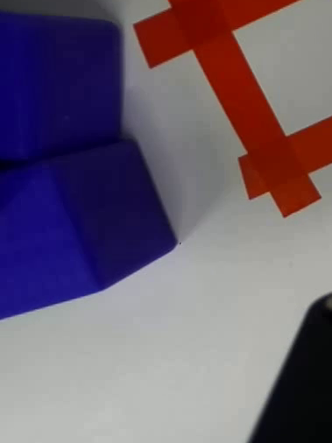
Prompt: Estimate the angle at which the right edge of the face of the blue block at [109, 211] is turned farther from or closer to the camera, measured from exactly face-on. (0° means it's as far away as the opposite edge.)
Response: 54 degrees farther

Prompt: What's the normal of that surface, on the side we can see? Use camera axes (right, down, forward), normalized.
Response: x=0.82, y=-0.24, z=-0.52

